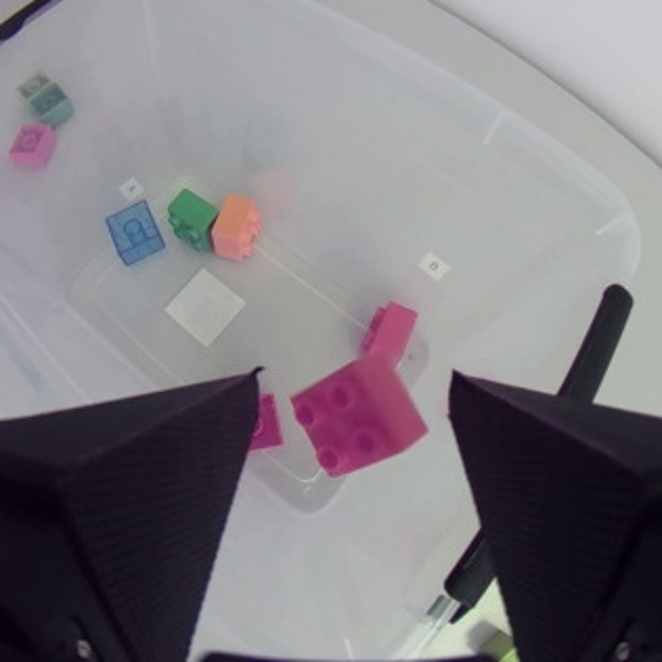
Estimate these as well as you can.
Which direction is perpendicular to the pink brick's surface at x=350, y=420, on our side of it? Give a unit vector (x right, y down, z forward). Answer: x=-0.34, y=-0.01, z=-0.94
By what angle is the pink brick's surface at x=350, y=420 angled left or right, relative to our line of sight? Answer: 18 degrees left
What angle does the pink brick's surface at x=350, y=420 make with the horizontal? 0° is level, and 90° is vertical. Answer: 28 degrees
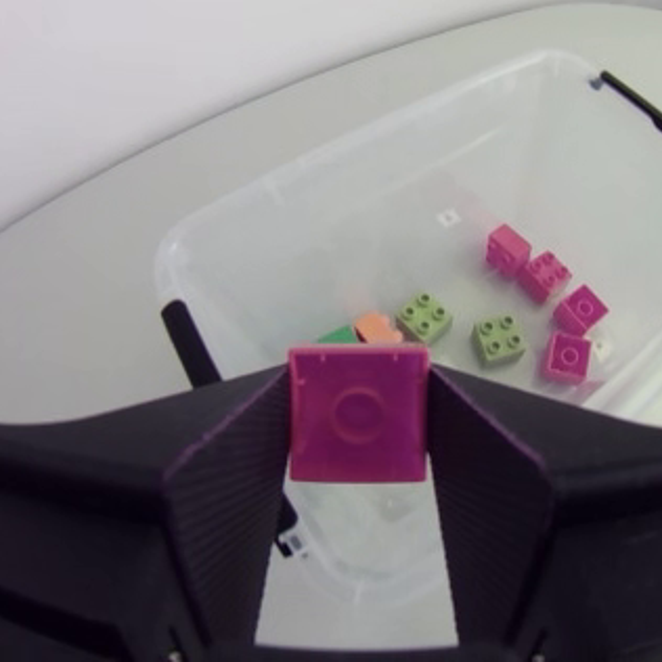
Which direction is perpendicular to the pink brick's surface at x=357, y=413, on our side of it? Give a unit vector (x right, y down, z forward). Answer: x=-0.11, y=0.14, z=-0.98
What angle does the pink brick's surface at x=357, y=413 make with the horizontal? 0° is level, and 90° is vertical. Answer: 32 degrees
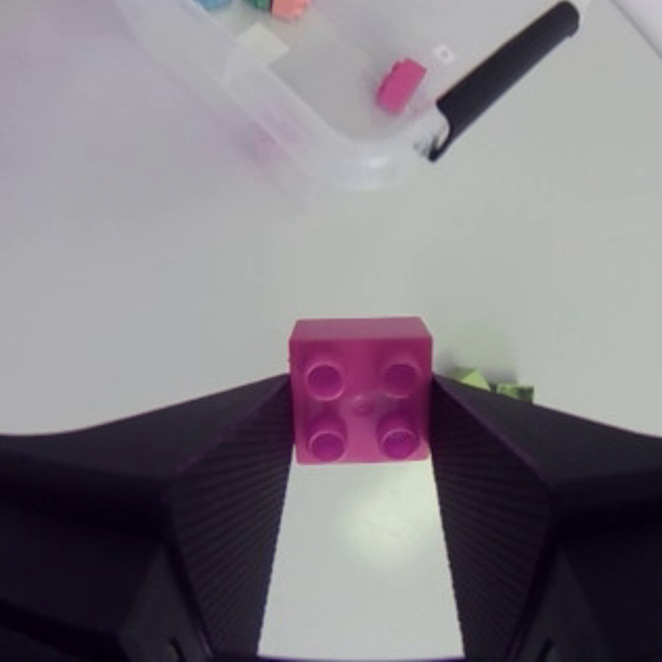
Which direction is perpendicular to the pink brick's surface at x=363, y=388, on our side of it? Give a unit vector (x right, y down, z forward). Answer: x=-0.05, y=0.30, z=-0.95
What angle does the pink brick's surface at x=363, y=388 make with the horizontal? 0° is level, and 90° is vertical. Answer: 22 degrees
